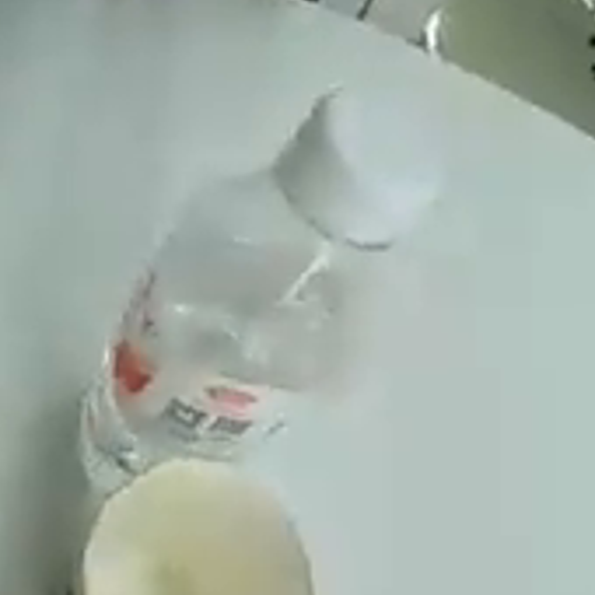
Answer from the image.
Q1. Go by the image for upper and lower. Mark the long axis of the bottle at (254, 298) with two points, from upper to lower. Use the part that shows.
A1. (411, 107) and (95, 488)

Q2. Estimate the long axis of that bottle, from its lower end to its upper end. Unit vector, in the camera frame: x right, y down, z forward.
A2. x=0.54, y=-0.61, z=-0.58

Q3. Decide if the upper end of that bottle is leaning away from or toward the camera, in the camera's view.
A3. toward the camera

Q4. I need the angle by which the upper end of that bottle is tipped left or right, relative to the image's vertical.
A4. right by 40 deg

